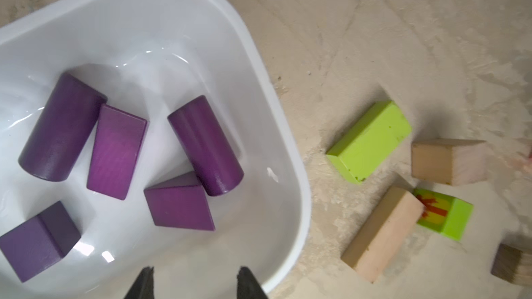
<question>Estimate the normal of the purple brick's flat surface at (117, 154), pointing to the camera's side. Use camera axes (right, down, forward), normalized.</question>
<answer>[0.28, 0.41, -0.87]</answer>
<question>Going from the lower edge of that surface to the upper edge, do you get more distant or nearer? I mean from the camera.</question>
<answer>Nearer.</answer>
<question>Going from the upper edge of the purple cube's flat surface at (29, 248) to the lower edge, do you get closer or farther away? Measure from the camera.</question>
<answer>Farther away.</answer>
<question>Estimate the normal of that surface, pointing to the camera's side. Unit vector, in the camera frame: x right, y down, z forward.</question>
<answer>[0.38, 0.07, -0.92]</answer>
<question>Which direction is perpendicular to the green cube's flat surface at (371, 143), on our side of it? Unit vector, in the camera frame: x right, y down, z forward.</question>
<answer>[0.39, 0.09, -0.92]</answer>
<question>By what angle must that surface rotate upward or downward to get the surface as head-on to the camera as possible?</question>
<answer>Turn it 6 degrees up.</answer>
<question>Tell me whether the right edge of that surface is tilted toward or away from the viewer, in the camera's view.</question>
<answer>Away.</answer>
